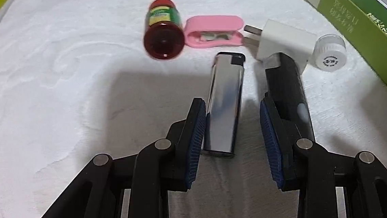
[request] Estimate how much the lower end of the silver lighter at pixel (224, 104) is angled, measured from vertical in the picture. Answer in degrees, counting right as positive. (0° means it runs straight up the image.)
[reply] -7
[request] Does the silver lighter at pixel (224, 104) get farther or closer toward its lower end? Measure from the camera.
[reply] closer
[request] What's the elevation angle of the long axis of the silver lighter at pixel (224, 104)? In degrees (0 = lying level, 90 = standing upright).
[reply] 1 deg
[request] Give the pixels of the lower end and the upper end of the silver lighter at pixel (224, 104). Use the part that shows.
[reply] (218, 156) and (230, 52)
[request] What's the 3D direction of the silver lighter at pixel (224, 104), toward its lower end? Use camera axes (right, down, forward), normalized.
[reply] x=-0.19, y=0.89, z=-0.42
